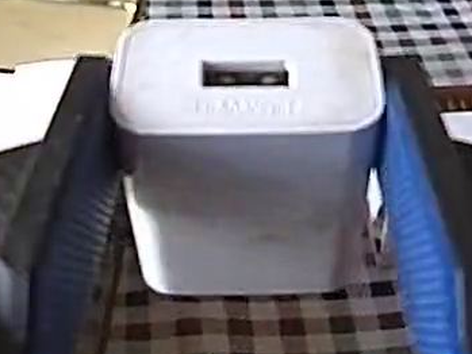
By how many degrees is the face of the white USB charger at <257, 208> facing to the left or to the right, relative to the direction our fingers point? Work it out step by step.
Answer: Normal (right, down, forward): (0.00, 0.81, -0.58)
Fingers: (0.00, -0.60, 0.80)
Result: 0 deg
